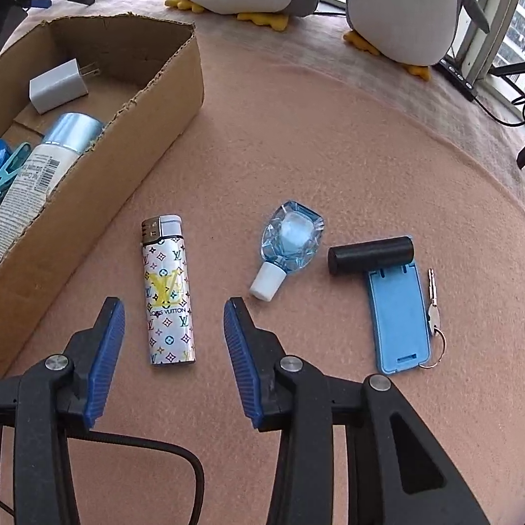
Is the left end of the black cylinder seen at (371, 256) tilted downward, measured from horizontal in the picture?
Yes
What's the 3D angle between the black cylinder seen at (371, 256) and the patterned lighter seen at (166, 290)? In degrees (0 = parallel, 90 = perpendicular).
88 degrees
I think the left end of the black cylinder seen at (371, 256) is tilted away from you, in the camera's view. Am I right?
No
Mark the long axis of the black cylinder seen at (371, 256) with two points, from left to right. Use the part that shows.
(327, 263) and (413, 247)
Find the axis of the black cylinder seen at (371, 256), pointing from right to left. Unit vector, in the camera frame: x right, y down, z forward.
x=-0.99, y=0.12, z=-0.07
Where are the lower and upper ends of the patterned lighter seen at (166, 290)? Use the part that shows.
(171, 365) and (161, 215)
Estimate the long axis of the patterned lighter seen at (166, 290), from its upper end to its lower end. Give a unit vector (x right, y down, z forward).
x=0.18, y=0.94, z=-0.28
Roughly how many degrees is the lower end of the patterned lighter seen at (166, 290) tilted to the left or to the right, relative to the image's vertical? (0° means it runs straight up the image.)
Right by 4 degrees
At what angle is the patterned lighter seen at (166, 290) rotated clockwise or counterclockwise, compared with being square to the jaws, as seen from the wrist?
CCW by 5 degrees
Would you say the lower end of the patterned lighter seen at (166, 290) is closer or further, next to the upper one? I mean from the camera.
Closer
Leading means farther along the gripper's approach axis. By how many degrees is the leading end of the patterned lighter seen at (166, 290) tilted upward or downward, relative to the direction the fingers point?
Up by 50 degrees
